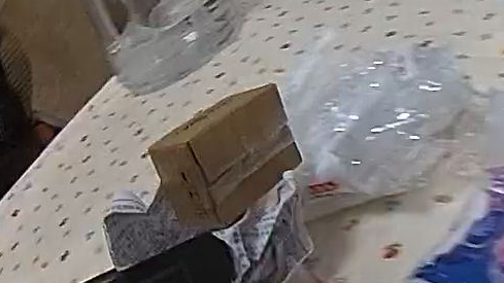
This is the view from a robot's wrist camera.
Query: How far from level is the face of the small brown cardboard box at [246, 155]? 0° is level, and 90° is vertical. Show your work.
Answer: Normal (right, down, forward): x=0.68, y=-0.11, z=-0.73
Up: x=-0.46, y=-0.78, z=-0.43
Result: 85 deg.
